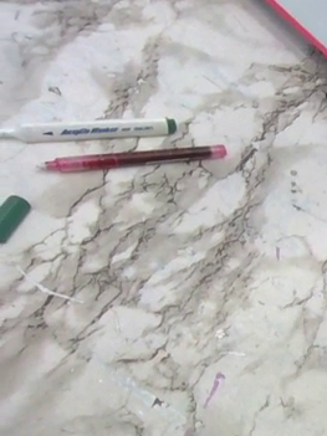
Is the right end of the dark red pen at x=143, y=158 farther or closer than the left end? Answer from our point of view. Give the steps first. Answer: Ends: right x=226, y=150; left x=44, y=166
Axis, left to right (right, down, forward): (0.94, -0.22, 0.25)
Result: farther
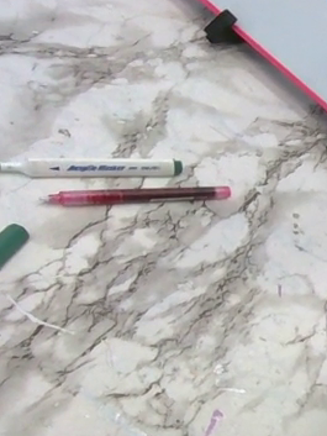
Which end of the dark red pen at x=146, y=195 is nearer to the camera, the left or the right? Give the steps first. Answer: Ends: left x=48, y=199; right x=230, y=192
Axis, right to left (right, down, forward): (-0.94, 0.11, -0.32)
Result: left
